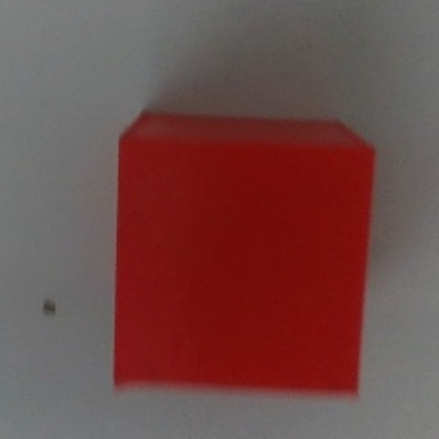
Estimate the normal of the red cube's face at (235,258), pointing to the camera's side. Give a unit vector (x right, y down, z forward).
[0.00, 0.15, -0.99]
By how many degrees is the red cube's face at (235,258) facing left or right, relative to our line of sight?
1 degree right
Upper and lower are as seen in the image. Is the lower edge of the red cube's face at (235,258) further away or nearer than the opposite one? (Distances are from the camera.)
Further away
